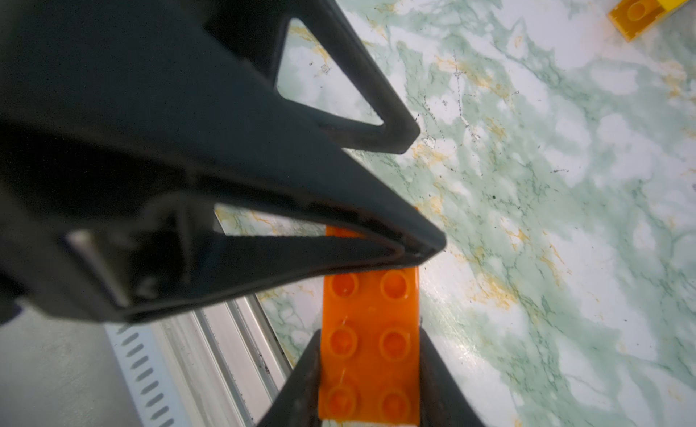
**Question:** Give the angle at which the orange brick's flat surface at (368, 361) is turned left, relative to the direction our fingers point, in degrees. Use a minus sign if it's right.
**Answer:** 7

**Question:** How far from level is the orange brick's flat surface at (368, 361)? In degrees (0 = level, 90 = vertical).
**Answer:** 3 degrees

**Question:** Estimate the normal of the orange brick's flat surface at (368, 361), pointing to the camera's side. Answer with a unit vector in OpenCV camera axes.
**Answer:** (-0.15, -0.16, -0.98)

